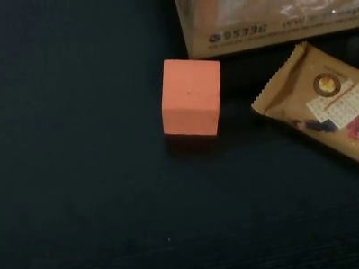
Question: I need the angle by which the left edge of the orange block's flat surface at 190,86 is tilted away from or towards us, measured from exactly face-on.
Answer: 1 deg away from us

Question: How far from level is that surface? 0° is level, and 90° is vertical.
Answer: 1 deg

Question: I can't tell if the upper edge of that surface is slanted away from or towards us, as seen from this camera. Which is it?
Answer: away from us

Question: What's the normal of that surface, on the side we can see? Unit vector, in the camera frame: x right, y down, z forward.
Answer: [-0.03, -0.44, -0.90]

